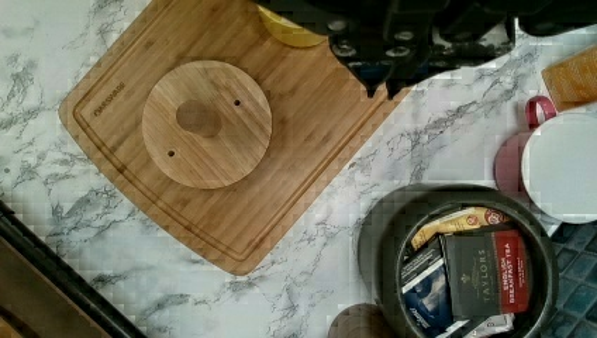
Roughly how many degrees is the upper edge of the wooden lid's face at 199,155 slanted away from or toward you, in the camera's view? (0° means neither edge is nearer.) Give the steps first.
Normal (right, down, forward): (-0.01, -0.02, -1.00)
Result: 3 degrees away
